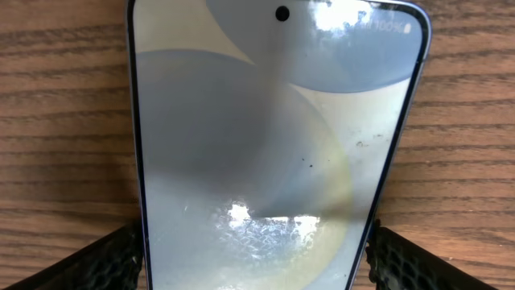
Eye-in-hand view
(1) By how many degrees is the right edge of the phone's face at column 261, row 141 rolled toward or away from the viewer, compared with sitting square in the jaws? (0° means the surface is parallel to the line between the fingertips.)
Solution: 0°
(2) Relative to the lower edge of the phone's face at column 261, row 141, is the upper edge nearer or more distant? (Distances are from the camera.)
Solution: Nearer
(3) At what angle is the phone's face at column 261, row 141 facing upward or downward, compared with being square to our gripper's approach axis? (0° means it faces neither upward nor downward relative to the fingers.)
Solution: 4° upward
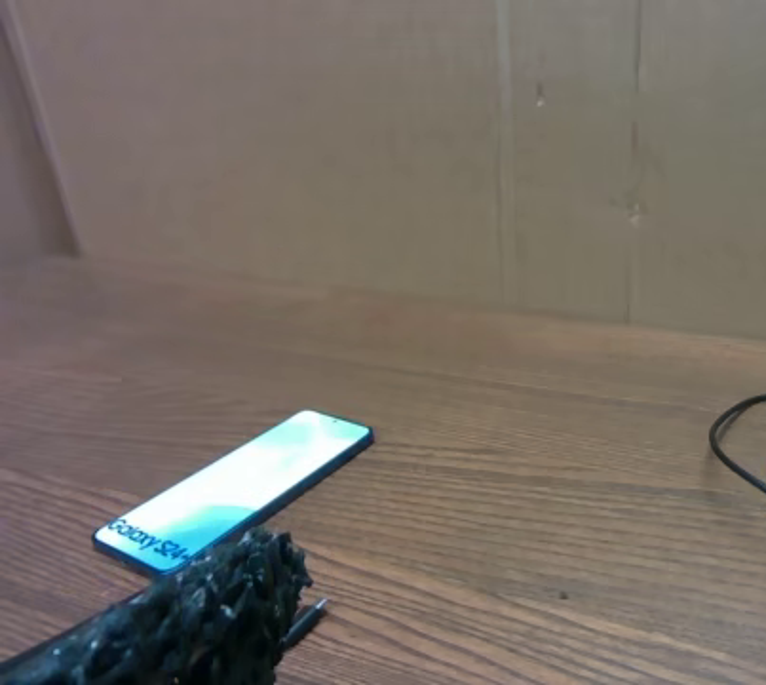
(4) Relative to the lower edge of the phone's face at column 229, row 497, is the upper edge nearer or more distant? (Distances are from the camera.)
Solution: More distant
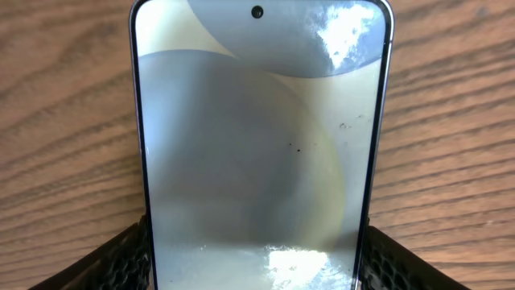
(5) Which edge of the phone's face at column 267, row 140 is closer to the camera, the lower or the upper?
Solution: The upper edge
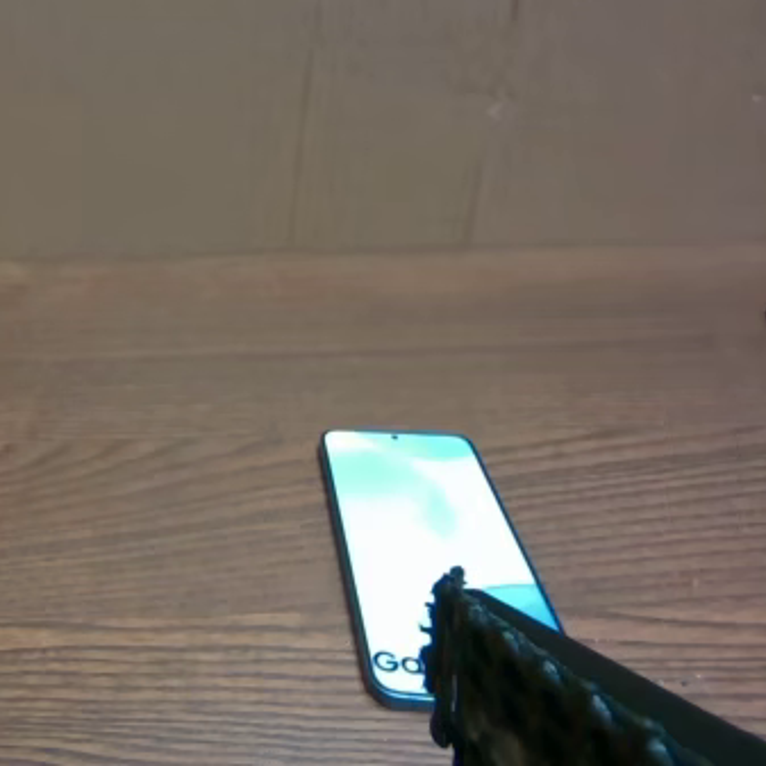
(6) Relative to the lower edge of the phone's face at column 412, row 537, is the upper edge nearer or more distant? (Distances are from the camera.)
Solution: More distant
